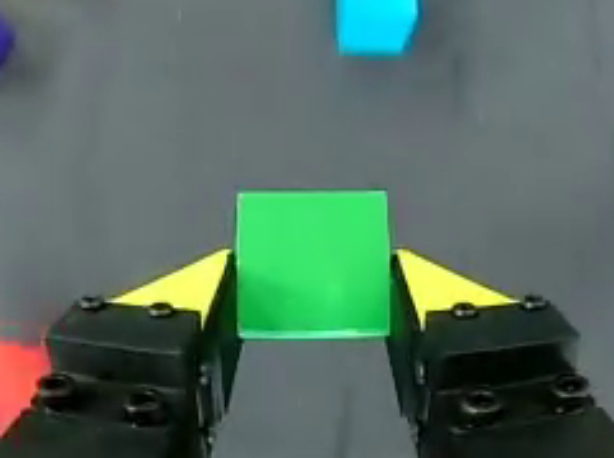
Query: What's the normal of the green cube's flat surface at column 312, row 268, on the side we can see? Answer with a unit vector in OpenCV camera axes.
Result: [-0.04, -0.24, -0.97]
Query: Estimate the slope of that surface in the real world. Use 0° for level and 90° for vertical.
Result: 6°.
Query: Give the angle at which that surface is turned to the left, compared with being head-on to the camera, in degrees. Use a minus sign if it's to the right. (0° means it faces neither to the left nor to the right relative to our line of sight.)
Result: 2
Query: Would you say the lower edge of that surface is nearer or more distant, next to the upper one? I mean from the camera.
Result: Nearer.
